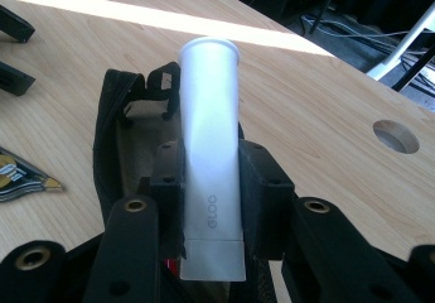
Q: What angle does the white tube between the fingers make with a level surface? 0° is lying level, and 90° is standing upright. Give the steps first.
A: Ends: upper (208, 37); lower (212, 280)
Axis, lower to upper (right, down, forward): (-0.02, -0.95, 0.31)
Up: (0.22, -0.60, -0.77)
Result: 19 degrees
